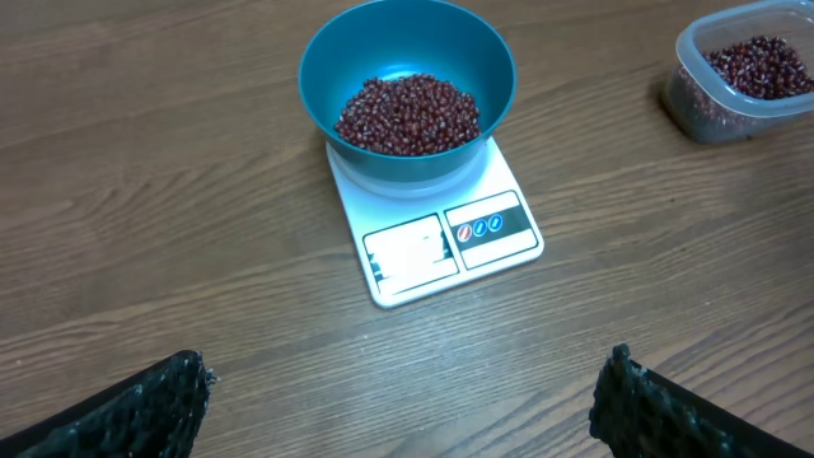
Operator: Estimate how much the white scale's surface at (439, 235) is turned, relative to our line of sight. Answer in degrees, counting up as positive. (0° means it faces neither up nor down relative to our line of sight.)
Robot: 19
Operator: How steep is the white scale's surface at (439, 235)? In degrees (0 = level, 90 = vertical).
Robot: 6 degrees
